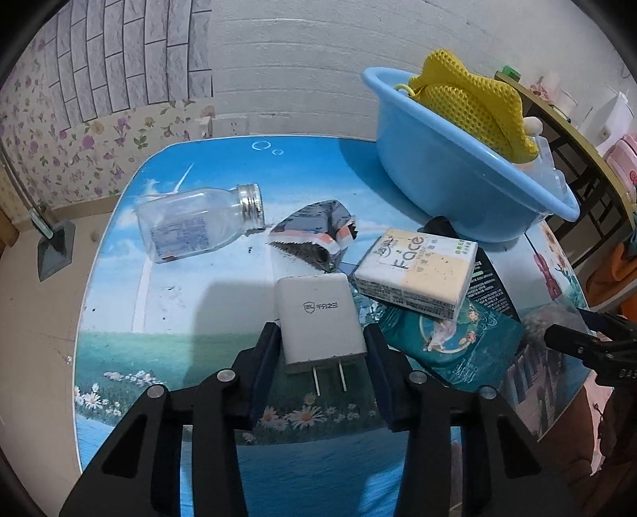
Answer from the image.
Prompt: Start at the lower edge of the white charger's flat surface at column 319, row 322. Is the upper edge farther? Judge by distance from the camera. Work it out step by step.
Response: Normal (right, down, forward): [0.10, -0.57, -0.81]
Result: yes

